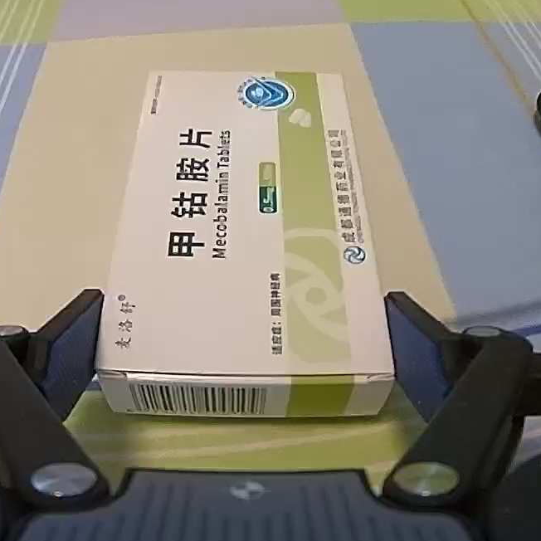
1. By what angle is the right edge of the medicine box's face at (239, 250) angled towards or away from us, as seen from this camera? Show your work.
Normal (right, down, forward): x=0.06, y=-0.58, z=-0.81
Result: Away from us by 2°
